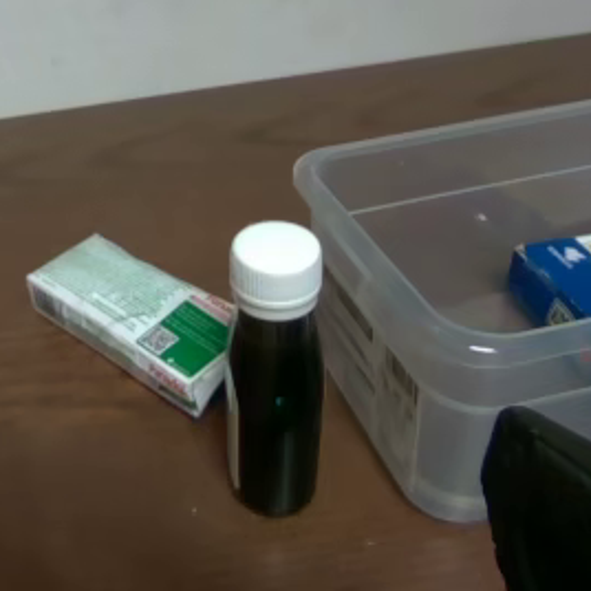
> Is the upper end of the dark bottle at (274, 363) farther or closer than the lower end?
closer
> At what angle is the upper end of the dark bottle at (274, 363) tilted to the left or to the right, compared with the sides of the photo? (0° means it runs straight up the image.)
0 degrees
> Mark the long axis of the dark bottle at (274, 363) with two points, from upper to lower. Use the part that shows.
(274, 223) and (274, 515)
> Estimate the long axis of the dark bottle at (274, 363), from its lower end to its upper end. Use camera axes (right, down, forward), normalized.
[0.02, -0.85, -0.53]
